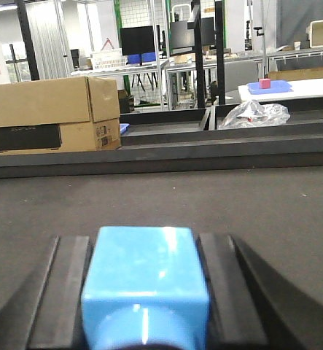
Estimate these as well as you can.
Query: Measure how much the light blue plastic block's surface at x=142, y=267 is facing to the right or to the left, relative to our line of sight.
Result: 0°
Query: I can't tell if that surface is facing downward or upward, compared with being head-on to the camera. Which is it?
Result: upward
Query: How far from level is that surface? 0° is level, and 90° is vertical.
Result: 7°
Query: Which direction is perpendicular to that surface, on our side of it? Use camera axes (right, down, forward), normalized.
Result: [0.02, -0.92, -0.38]
